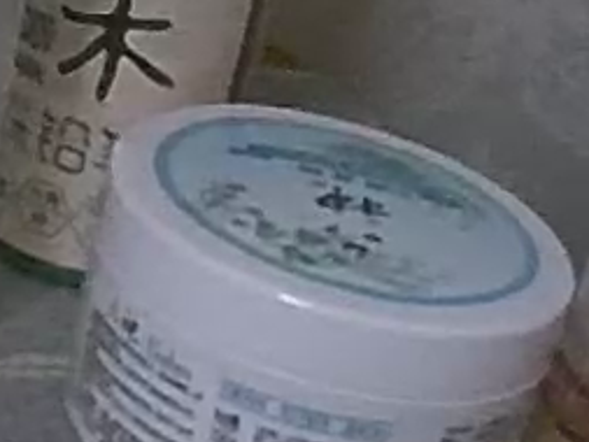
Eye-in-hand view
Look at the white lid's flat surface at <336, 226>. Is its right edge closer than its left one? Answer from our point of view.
nope
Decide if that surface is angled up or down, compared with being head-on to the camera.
up
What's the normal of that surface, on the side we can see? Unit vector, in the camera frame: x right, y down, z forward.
(0.25, -0.87, -0.42)
